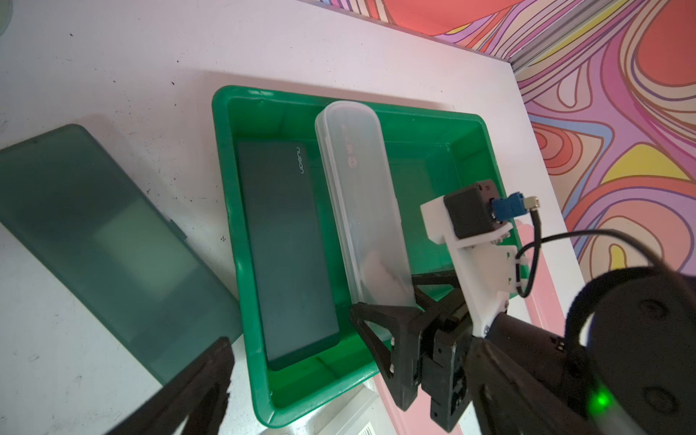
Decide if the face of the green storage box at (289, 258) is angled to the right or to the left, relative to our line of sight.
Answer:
right
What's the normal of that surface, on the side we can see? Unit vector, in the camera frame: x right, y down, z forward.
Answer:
[0.46, -0.22, -0.86]
